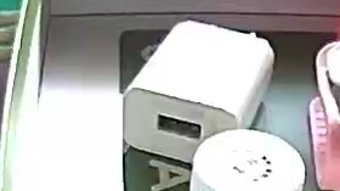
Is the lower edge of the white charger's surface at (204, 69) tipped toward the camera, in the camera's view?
yes
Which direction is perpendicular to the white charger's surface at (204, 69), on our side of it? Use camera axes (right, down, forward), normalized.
(0.06, -0.81, -0.58)
